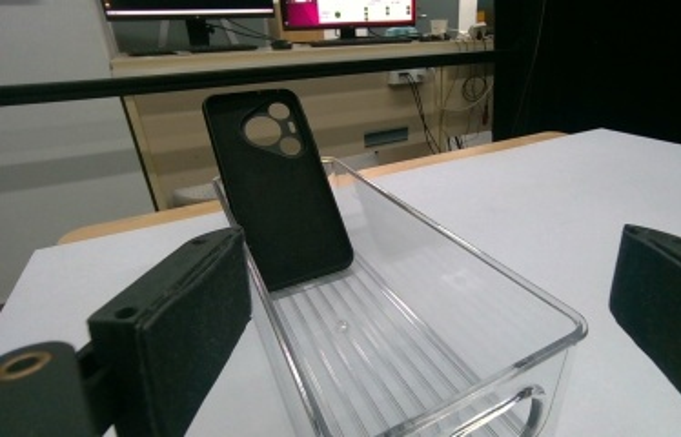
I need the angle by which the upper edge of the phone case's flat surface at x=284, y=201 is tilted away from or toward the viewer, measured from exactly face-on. away by 23 deg
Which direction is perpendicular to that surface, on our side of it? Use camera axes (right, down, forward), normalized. (0.21, -0.36, -0.91)
